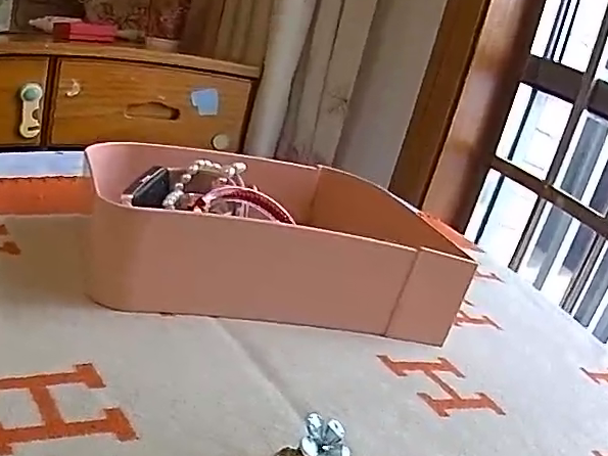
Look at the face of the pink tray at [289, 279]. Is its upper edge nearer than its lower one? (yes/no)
yes
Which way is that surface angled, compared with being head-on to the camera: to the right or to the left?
right
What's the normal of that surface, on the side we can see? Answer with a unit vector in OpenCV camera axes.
[0.33, 0.36, -0.87]
